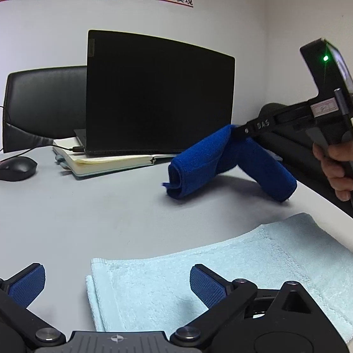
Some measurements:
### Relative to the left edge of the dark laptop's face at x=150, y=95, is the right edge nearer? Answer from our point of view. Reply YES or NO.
NO

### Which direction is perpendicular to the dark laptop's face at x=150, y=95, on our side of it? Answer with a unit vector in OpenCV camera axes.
(0.49, 0.34, -0.80)

